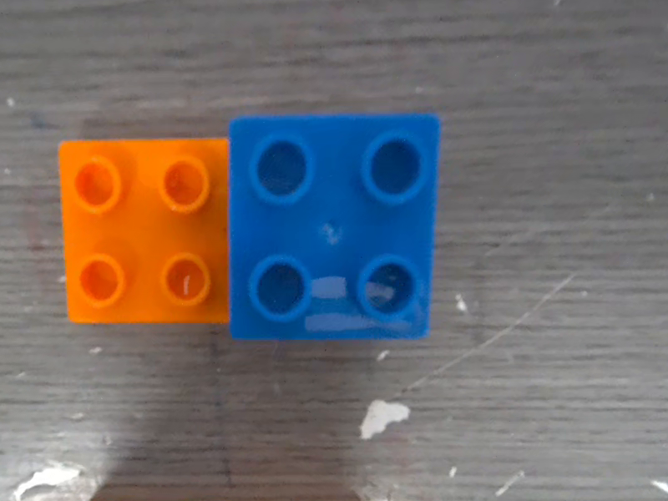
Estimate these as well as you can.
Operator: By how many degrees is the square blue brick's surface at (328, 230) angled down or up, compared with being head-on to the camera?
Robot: 0 degrees.
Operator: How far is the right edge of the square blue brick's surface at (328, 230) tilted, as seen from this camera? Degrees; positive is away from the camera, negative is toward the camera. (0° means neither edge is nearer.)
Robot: 8
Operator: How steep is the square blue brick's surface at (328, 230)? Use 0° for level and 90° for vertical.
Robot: 1 degree.
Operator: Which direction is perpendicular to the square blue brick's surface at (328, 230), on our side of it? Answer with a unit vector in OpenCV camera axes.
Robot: (0.15, 0.04, -0.99)
